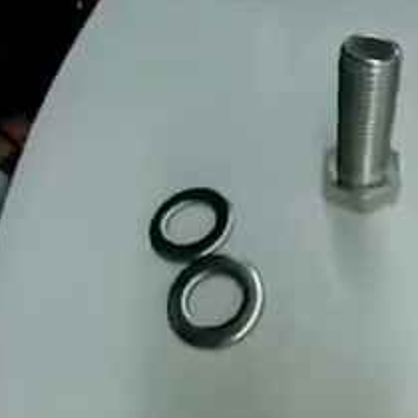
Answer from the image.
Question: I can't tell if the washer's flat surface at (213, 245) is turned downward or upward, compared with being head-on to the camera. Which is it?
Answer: Up.

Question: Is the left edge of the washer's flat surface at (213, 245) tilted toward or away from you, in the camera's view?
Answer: Away.

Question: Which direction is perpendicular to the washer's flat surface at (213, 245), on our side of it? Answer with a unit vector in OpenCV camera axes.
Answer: (-0.25, -0.60, -0.76)

